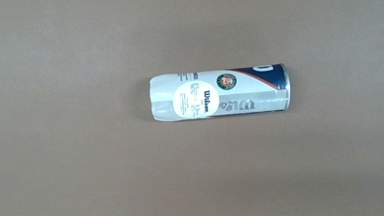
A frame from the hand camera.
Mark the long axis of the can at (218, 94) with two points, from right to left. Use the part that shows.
(290, 86) and (150, 102)
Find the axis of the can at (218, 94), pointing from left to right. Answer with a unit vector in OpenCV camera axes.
(0.99, -0.11, 0.03)
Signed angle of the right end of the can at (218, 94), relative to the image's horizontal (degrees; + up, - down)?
7
